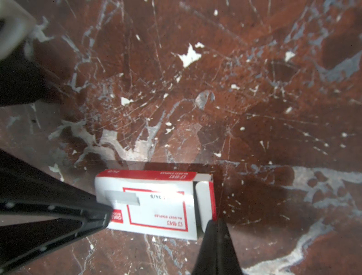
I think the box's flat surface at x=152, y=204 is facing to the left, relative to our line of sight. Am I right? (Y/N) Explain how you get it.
Normal (right, down, forward): x=-0.40, y=0.21, z=-0.89
Result: Y
